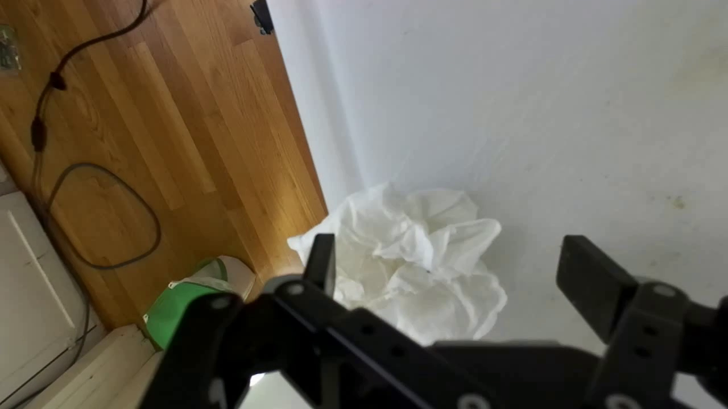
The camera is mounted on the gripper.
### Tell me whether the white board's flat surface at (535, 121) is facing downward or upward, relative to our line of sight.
downward

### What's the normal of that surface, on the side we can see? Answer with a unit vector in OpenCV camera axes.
x=-0.10, y=0.32, z=-0.94

